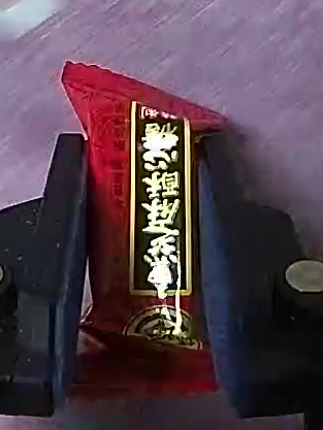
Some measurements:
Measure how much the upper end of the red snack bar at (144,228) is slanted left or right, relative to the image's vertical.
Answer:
Right by 1 degree.
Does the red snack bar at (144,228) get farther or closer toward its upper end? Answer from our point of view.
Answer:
Farther.
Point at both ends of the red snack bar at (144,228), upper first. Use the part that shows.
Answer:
(145,59) and (142,396)
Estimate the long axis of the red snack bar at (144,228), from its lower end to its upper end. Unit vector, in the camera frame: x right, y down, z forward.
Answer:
[0.00, -0.97, 0.24]
